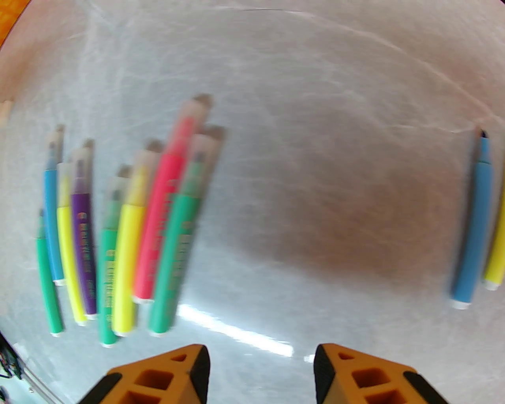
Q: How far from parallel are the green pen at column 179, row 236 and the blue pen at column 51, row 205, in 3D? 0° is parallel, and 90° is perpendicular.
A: 23 degrees
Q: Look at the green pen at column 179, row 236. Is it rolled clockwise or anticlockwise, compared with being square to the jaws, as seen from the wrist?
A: clockwise
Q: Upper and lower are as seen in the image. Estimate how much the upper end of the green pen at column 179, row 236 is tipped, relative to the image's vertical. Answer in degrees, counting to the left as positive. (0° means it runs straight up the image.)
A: -14
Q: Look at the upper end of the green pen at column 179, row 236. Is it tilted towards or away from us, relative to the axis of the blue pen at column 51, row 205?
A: towards us
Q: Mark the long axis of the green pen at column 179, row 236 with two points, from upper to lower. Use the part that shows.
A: column 207, row 135 and column 159, row 336
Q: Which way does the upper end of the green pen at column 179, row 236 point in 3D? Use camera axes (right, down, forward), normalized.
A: (0.26, -0.96, 0.04)
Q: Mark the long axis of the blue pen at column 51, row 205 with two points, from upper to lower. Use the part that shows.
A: column 57, row 125 and column 58, row 285
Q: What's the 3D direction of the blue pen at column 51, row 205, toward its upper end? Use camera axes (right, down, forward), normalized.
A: (-0.13, -0.98, 0.13)
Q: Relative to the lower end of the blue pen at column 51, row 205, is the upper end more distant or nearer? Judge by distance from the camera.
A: more distant
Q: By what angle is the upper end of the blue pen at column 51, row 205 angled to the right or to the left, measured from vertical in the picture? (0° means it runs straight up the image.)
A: 1 degree to the left
